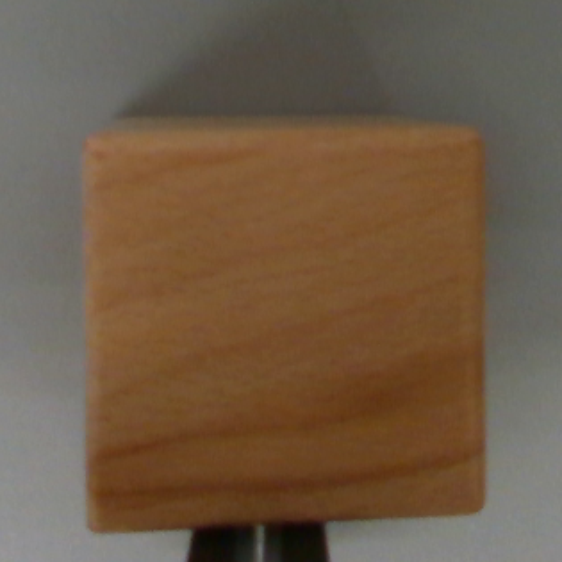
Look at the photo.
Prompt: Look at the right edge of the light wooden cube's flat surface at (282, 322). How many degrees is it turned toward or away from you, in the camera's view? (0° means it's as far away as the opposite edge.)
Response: 4 deg away

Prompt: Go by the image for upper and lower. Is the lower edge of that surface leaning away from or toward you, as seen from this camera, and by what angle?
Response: 11 deg away

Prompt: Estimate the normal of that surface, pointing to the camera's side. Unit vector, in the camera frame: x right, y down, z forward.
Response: [0.07, 0.16, -0.99]

